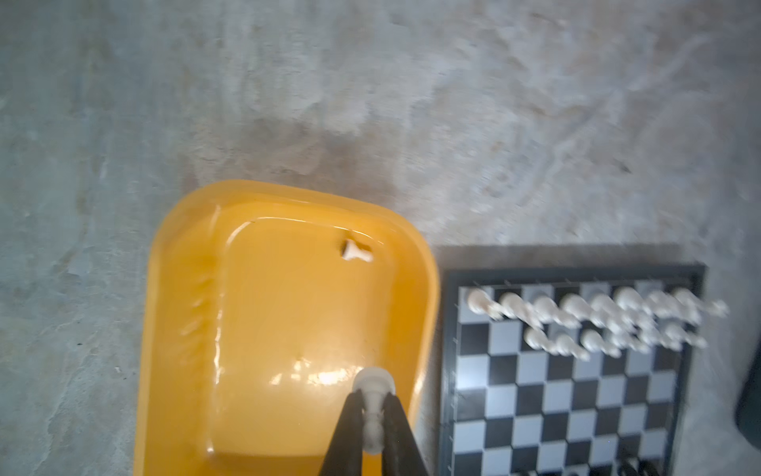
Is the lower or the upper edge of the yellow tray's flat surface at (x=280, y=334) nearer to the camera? upper
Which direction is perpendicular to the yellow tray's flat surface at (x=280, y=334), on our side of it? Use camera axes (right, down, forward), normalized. x=0.19, y=0.09, z=-0.98
